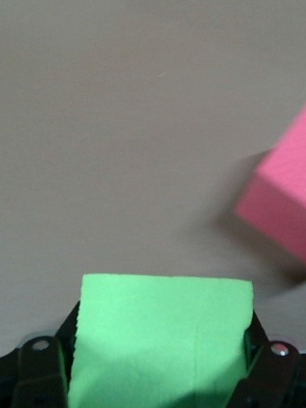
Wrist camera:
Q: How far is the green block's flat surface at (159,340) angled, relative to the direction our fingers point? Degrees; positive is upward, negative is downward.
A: 30
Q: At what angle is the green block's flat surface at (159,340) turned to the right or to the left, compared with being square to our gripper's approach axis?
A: 5° right
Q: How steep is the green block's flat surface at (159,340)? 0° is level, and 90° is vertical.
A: 4°
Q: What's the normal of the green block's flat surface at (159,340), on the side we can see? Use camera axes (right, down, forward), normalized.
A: [-0.02, -0.38, -0.93]
